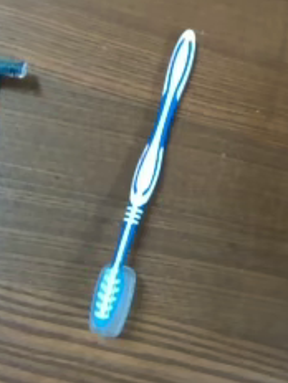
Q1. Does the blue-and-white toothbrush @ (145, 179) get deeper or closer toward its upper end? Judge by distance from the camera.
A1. deeper

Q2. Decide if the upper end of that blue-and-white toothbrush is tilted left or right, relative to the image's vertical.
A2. right

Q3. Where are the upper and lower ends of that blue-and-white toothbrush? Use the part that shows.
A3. (190, 30) and (98, 335)

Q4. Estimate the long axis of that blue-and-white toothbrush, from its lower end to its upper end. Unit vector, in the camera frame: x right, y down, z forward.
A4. (0.27, -0.91, 0.31)

